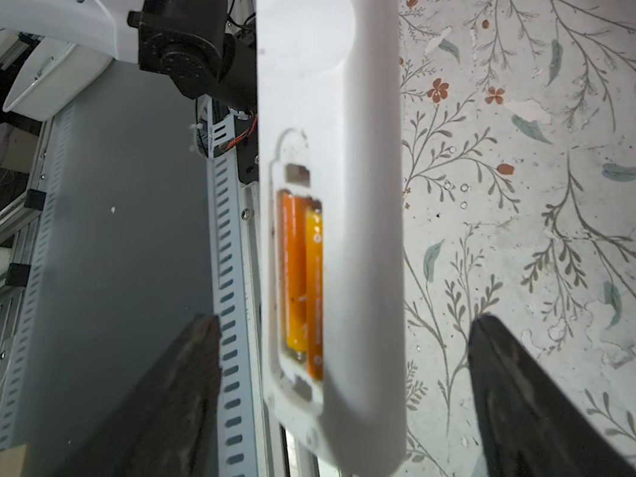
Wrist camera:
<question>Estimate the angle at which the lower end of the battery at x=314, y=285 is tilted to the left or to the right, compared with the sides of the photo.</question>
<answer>Right by 1 degree.</answer>
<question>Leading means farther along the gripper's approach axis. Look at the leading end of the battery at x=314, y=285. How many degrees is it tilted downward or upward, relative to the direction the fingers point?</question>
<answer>Up by 63 degrees.</answer>
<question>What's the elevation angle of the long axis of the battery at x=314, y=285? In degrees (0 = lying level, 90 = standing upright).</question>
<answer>24 degrees.</answer>
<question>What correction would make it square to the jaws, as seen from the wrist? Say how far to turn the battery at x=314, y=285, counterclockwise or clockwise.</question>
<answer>0 degrees.</answer>
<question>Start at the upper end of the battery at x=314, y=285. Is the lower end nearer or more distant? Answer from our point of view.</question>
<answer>More distant.</answer>
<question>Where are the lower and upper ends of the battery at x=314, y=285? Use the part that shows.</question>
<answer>x=315, y=380 and x=313, y=203</answer>
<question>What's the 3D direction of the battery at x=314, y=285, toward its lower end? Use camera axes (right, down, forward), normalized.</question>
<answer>[0.02, 0.96, 0.29]</answer>
